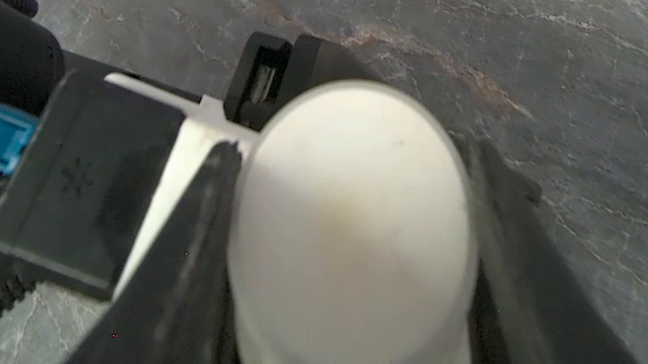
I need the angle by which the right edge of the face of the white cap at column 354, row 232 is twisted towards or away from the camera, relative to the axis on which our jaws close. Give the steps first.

Normal (right, down, forward): (-0.04, -0.07, -1.00)
Line between the fingertips: (1.00, 0.02, -0.03)
Result: 0°

